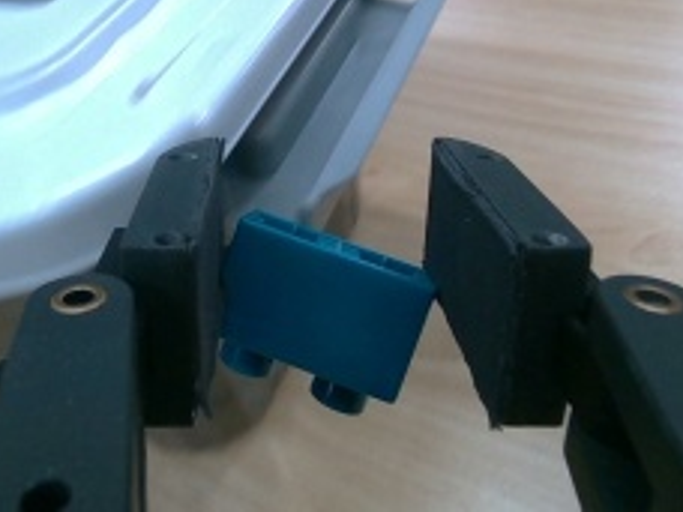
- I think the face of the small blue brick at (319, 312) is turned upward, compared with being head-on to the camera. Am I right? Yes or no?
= No.
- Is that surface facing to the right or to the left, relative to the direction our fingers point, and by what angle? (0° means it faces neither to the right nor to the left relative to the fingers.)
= 8 degrees to the left.
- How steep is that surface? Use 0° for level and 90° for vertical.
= 52 degrees.
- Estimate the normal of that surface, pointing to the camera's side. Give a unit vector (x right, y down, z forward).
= [-0.03, 0.22, -0.98]
